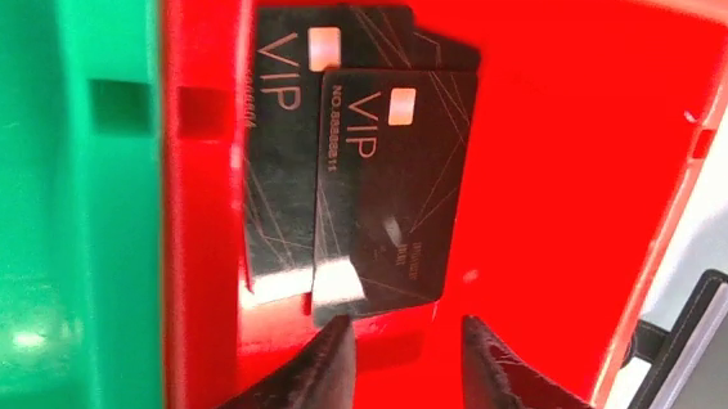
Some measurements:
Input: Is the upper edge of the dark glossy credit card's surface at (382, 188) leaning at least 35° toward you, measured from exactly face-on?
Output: No.
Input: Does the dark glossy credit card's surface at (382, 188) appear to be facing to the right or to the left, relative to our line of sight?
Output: Right.
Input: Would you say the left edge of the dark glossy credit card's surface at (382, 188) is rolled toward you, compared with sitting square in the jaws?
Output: Yes.
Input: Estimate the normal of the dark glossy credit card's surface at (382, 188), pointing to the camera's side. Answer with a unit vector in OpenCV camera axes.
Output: (0.47, 0.38, -0.80)
